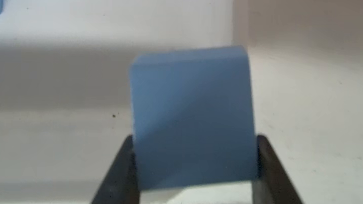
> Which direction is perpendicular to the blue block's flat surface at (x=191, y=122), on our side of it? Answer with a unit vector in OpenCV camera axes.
x=-0.07, y=0.26, z=-0.96
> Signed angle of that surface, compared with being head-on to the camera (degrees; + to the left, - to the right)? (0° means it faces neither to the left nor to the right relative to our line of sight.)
3
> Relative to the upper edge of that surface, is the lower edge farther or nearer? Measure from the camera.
farther
